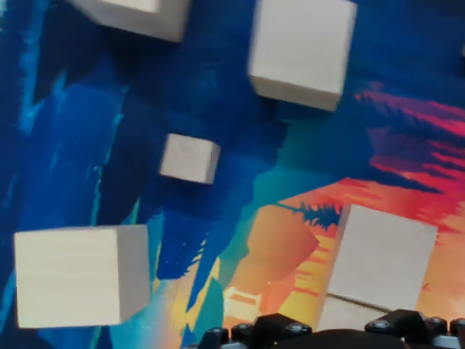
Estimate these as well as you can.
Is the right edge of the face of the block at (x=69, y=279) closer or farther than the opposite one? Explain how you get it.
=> Normal (right, down, forward): [-0.14, -0.03, -0.99]
Result: Closer
